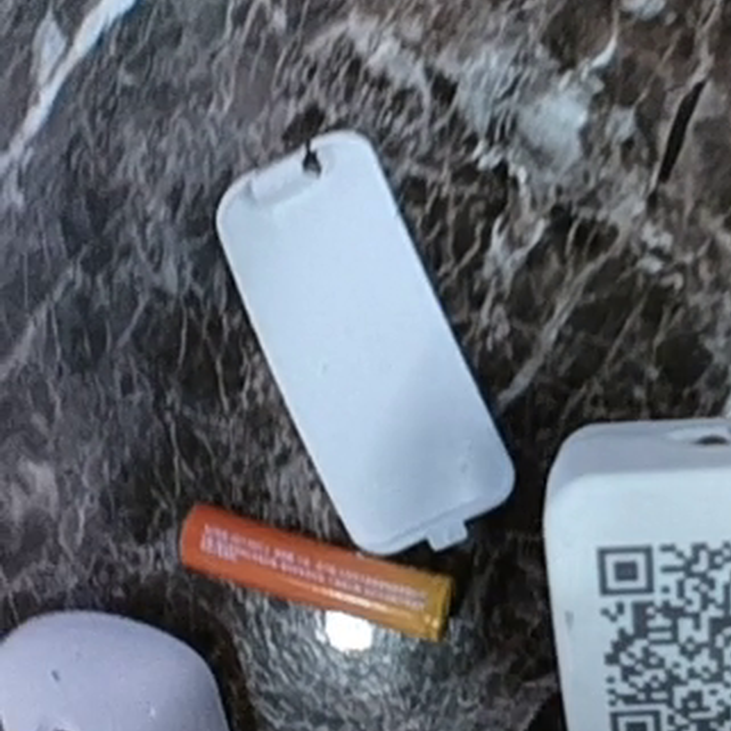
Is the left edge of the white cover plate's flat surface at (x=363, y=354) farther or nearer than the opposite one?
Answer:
Farther
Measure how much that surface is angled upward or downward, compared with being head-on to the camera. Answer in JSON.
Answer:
{"direction": "down", "degrees": 3}
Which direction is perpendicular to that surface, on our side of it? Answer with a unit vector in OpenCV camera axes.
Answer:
[-0.25, 0.07, -0.97]
